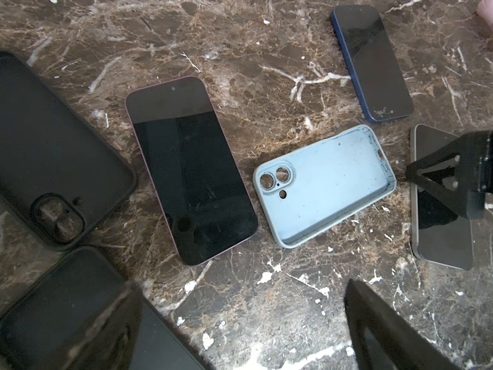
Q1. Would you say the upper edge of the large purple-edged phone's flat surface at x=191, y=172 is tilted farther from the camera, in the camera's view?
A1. yes

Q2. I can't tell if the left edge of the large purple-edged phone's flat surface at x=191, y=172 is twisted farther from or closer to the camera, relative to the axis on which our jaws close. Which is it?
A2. closer to the camera

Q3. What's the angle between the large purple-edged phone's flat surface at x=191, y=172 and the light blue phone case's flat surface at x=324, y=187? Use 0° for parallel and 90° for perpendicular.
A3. 1 deg

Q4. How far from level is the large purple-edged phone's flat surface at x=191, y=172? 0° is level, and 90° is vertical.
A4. 1 deg

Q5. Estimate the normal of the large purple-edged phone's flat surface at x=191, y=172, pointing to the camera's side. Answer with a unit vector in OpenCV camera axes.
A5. x=0.25, y=-0.15, z=-0.96

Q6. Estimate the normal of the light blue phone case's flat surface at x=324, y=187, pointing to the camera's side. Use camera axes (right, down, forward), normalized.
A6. x=0.25, y=-0.17, z=-0.95

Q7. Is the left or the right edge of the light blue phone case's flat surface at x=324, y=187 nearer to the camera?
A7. the left edge

